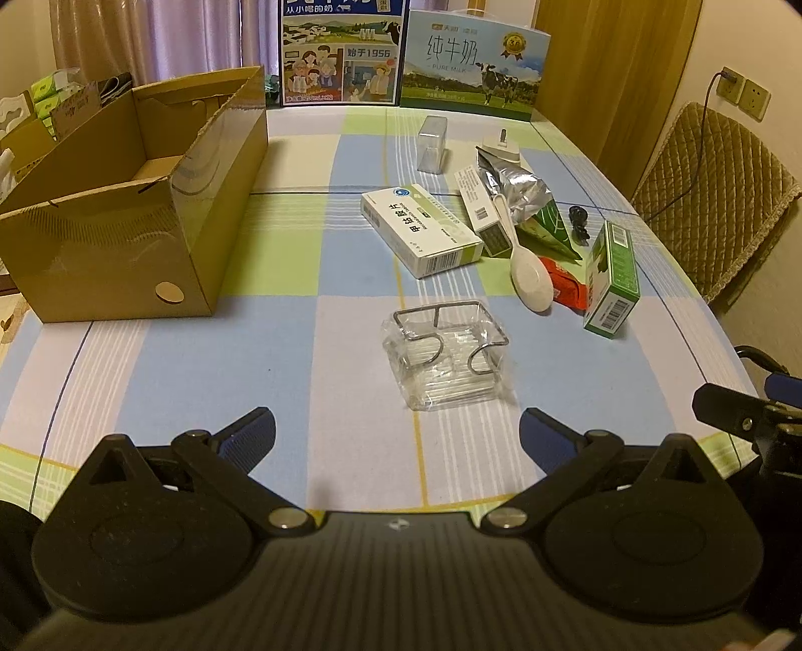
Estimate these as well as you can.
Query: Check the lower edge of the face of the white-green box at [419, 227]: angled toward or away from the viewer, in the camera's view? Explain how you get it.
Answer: Normal (right, down, forward): [0.06, -0.63, -0.77]
Result: Toward
